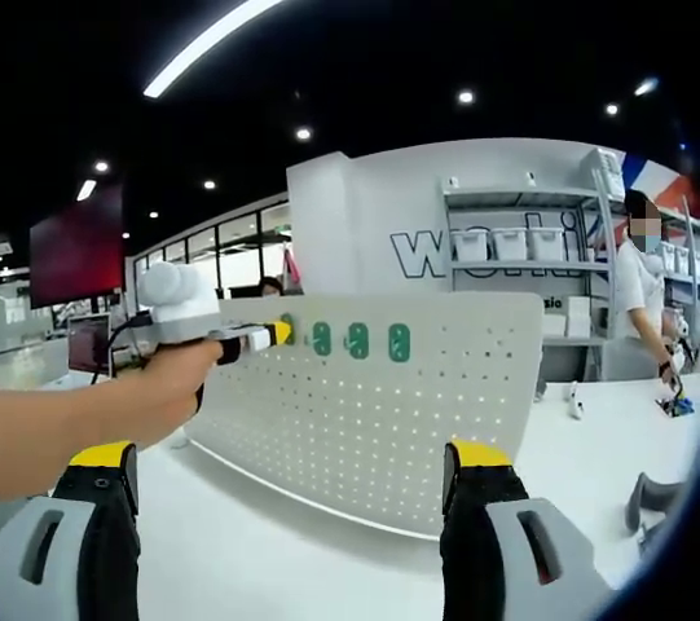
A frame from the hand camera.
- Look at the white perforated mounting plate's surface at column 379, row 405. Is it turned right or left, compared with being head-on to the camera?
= left
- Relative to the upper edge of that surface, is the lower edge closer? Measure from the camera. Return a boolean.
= false
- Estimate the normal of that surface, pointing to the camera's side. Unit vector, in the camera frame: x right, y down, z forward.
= x=-0.42, y=0.12, z=-0.90
